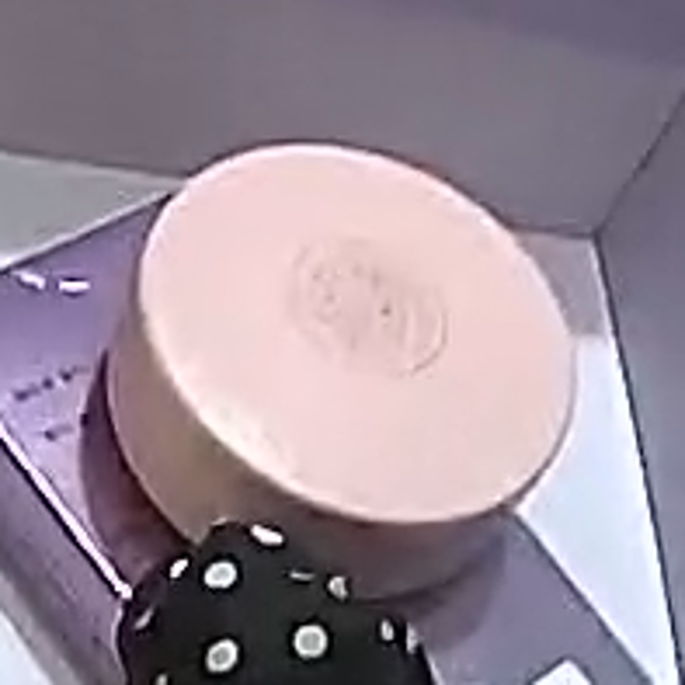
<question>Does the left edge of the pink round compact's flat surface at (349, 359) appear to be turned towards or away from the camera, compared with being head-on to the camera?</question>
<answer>Towards the camera</answer>
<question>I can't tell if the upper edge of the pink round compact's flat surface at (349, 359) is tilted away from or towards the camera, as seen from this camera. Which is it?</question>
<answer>Away from the camera</answer>
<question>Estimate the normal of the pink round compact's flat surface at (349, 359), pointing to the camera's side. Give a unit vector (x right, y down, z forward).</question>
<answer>(0.33, -0.56, -0.76)</answer>
